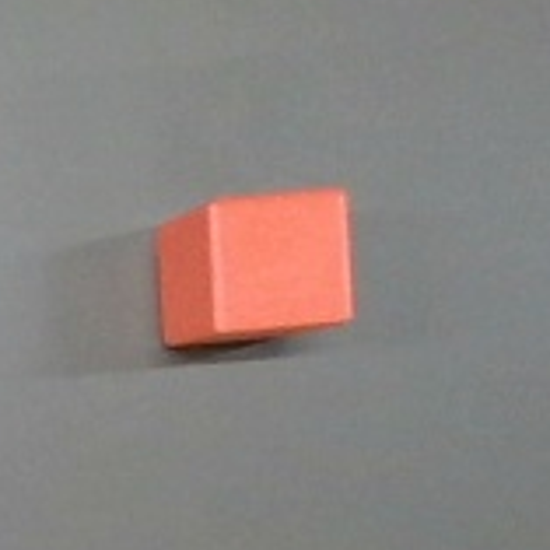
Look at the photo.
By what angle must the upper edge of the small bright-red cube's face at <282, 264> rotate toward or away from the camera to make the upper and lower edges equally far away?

Turn it 7 deg toward the camera

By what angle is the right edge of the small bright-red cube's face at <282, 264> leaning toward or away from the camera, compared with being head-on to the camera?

26 deg away from the camera

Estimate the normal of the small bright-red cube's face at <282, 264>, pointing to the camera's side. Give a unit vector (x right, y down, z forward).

(0.44, -0.11, -0.89)

